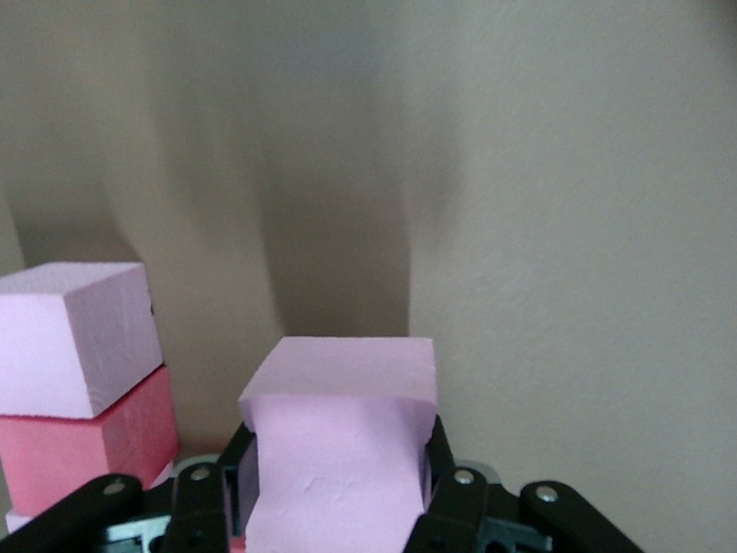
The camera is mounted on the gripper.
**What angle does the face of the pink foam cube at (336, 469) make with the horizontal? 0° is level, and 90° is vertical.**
9 deg.

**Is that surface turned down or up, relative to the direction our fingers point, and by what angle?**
Down by 3 deg.

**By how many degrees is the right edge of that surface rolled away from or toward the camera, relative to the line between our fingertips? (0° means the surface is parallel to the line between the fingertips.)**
Toward by 3 deg.

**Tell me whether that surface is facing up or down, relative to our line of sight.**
Down.

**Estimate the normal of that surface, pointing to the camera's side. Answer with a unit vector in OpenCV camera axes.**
(-0.06, 0.14, -0.99)

